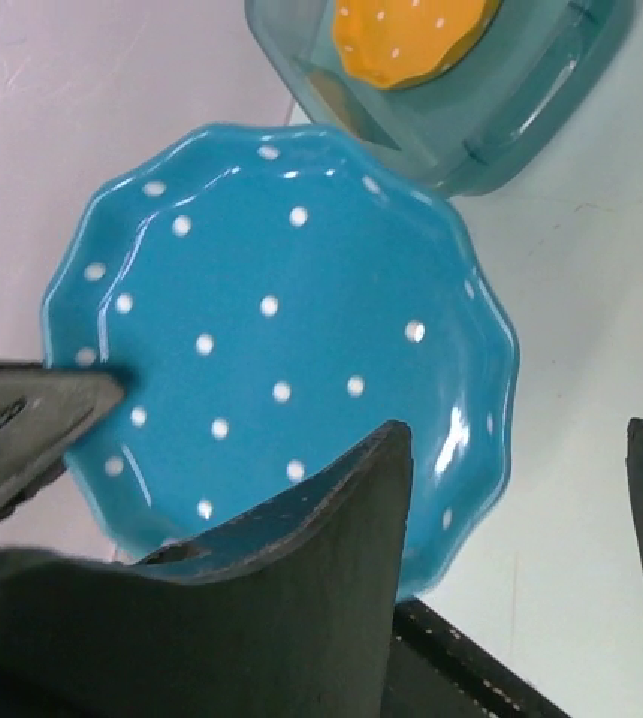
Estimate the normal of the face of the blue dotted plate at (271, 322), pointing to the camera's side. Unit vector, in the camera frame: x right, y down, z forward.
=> (-0.45, 0.10, -0.89)
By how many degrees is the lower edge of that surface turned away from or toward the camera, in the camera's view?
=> away from the camera by 3 degrees
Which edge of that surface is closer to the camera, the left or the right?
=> the right edge
